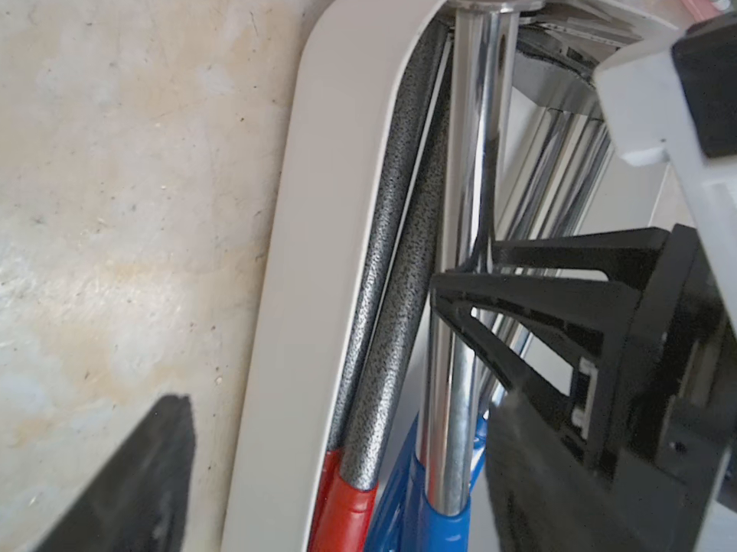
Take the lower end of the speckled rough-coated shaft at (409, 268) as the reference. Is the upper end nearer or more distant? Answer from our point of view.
nearer
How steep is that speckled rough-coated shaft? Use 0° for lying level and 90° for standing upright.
5 degrees
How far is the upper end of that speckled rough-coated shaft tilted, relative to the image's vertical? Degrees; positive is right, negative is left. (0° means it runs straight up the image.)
13
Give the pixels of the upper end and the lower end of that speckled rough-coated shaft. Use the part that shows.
(454, 79) and (357, 488)
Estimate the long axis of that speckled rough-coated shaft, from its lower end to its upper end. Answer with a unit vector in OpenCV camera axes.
(0.25, -0.91, -0.33)
